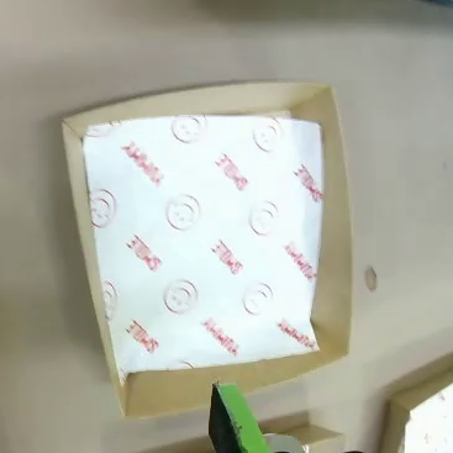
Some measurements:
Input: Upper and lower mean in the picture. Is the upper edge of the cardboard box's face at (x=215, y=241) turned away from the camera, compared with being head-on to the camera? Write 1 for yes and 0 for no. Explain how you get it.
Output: Normal (right, down, forward): [0.36, 0.16, -0.92]
Result: 0
